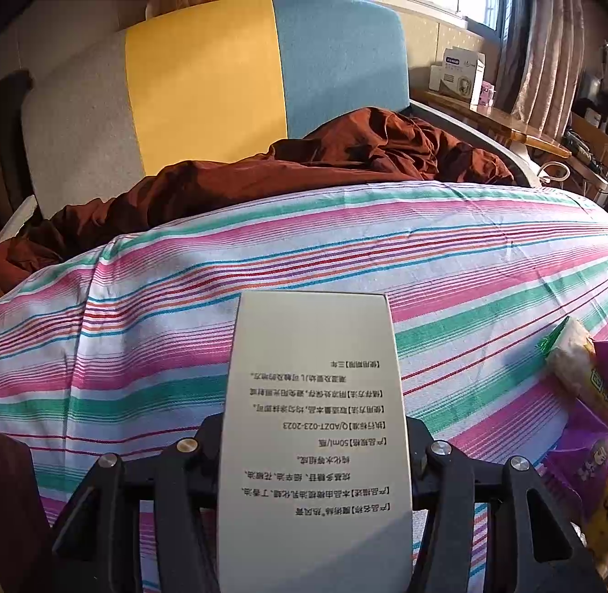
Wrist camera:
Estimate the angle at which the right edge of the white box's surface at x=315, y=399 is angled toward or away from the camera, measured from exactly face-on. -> 3 deg away
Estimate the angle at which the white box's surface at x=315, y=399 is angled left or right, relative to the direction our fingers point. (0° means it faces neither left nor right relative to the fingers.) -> 2 deg right
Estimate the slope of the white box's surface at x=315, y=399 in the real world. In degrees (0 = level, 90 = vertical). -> 6 deg
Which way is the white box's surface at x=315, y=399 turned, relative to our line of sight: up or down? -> up
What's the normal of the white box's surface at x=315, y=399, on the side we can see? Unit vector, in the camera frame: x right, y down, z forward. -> (0.02, -0.56, -0.83)
